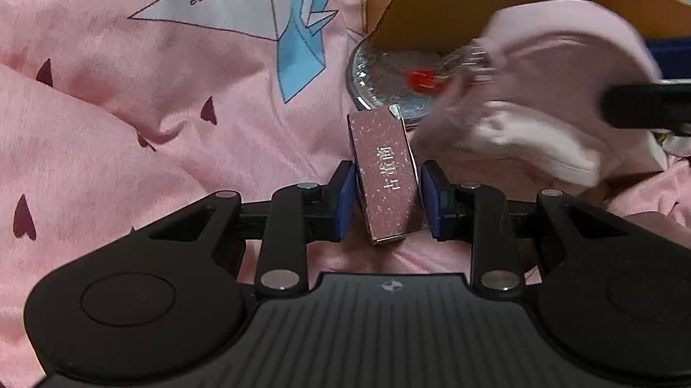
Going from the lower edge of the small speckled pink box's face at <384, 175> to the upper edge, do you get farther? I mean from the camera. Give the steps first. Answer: Normal (right, down, forward): [-0.05, -0.19, -0.98]
Result: yep
